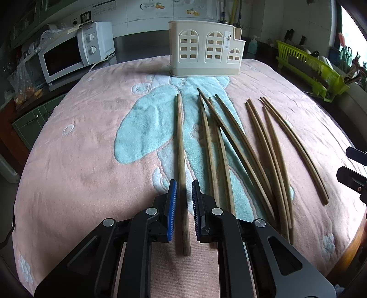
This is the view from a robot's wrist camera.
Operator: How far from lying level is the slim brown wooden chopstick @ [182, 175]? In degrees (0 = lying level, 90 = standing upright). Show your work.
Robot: Ends: upper [178, 93]; lower [187, 256]
Axis, lower to upper (right, down, forward): (-0.05, -0.78, 0.62)
Up: (0.01, -0.64, -0.77)
Result: 1°
